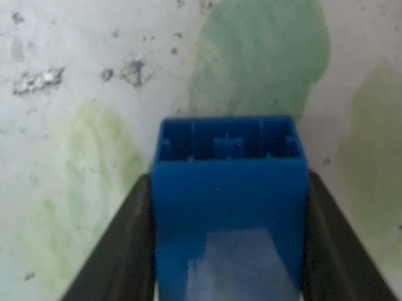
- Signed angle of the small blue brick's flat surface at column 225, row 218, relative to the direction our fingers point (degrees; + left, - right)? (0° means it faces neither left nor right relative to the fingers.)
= -3
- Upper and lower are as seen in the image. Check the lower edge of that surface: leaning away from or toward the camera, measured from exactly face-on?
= away
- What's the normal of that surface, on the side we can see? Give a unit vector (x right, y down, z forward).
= [-0.03, 0.39, -0.92]
